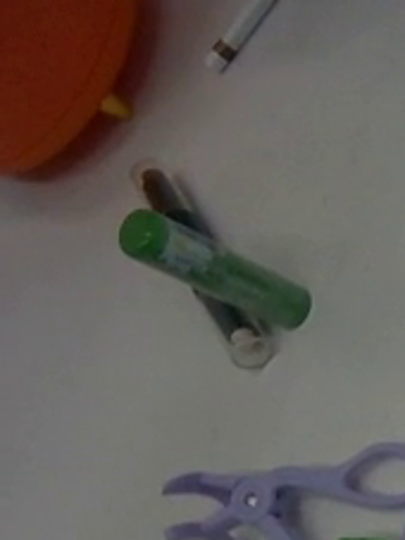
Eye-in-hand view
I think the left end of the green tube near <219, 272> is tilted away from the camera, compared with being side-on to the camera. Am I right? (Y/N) N
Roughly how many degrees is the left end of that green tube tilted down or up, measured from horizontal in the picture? Up by 26 deg
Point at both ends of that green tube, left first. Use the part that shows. <122, 225> and <307, 315>
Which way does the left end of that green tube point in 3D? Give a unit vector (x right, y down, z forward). x=-0.75, y=-0.36, z=-0.55
